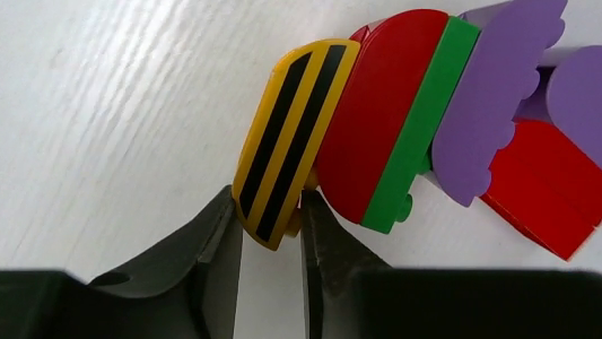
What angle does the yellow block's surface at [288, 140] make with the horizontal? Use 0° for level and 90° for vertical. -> 5 degrees.
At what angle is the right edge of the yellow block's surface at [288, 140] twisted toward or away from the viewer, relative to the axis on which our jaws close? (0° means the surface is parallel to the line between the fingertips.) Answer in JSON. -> {"direction": "away", "degrees": 1}
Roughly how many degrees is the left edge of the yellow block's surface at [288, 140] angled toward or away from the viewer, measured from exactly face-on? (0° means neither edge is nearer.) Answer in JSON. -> {"direction": "toward", "degrees": 1}
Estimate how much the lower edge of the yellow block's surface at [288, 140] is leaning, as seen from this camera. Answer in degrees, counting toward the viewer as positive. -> -10
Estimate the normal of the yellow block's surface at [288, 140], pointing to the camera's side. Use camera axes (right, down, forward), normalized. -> (0.04, 0.24, -0.97)
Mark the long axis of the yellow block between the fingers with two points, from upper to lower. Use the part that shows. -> [329, 31] and [246, 239]
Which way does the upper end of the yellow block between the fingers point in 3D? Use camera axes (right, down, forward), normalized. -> (0.37, -0.90, -0.22)
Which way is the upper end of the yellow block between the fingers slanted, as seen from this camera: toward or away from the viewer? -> Toward.
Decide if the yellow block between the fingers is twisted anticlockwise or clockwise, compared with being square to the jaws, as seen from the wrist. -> Clockwise.
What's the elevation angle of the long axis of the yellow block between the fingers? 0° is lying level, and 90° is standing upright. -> 3 degrees.
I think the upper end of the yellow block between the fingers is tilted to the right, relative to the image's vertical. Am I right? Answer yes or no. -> Yes.
